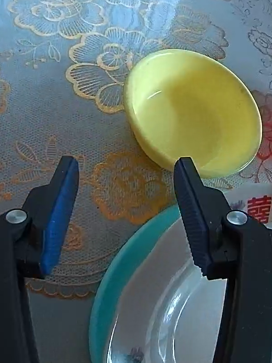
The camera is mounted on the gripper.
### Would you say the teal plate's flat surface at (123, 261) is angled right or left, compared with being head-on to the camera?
Right.

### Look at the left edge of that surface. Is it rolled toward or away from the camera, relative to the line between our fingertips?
Toward.

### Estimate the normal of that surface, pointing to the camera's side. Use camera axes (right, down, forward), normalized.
[0.19, -0.36, -0.92]

